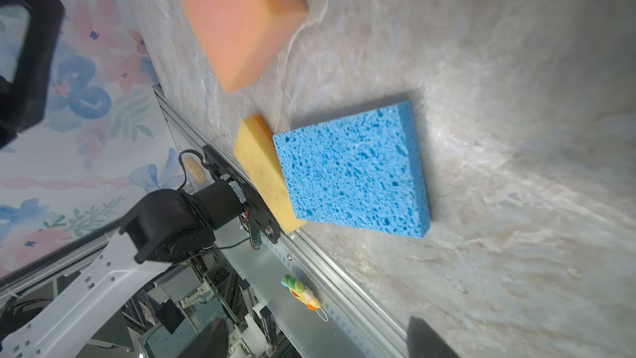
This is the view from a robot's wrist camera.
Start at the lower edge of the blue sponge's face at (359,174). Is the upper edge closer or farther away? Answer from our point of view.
Closer

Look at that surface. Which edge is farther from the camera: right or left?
Left

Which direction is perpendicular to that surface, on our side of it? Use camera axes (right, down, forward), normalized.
[-0.67, 0.38, -0.63]

